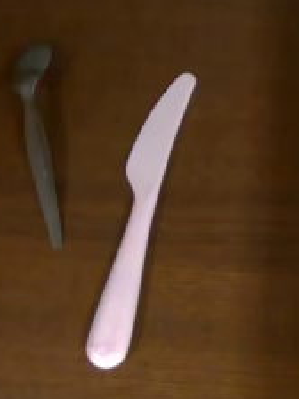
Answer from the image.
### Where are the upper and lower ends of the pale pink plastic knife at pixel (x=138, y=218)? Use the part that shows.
(x=174, y=69) and (x=103, y=368)

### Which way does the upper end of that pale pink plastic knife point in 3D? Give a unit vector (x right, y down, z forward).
x=0.22, y=-0.93, z=0.30

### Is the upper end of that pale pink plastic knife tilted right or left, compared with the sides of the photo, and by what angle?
13° right

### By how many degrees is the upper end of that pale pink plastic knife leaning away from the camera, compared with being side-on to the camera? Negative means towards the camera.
16

